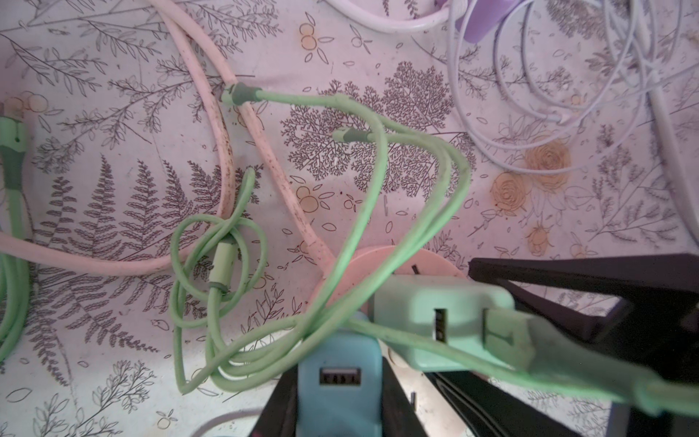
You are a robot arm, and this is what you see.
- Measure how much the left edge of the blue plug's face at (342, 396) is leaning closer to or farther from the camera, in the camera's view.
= Closer by 1 degree.
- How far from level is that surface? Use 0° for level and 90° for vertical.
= 11 degrees.
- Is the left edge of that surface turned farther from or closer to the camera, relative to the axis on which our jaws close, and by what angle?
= 0 degrees.
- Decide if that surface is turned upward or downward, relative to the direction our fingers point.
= Up.
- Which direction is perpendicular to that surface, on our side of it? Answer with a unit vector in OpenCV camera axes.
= x=0.05, y=-0.19, z=-0.98
